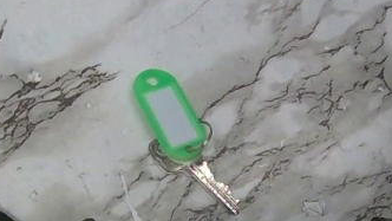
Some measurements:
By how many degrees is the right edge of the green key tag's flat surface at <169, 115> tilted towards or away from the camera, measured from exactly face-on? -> Away by 5 degrees
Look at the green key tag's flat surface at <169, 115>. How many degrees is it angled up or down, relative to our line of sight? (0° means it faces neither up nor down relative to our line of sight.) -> Up by 27 degrees
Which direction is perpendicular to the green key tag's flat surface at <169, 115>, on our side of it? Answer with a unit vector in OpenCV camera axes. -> [0.13, -0.46, -0.88]
